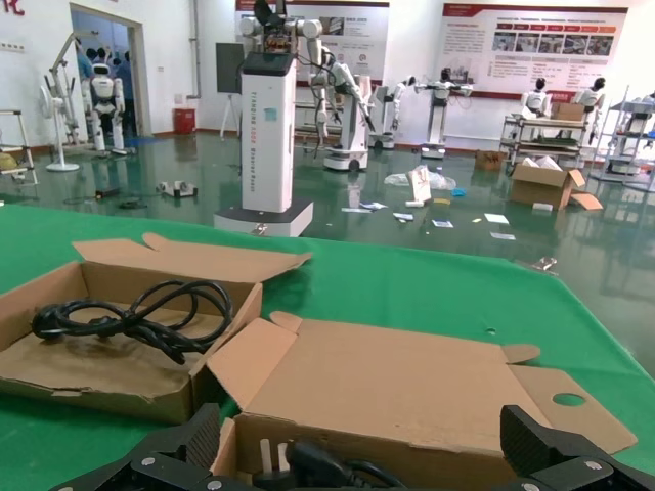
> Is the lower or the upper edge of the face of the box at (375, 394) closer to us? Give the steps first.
Normal (right, down, forward): (0.10, -0.98, -0.15)
Result: The lower edge.
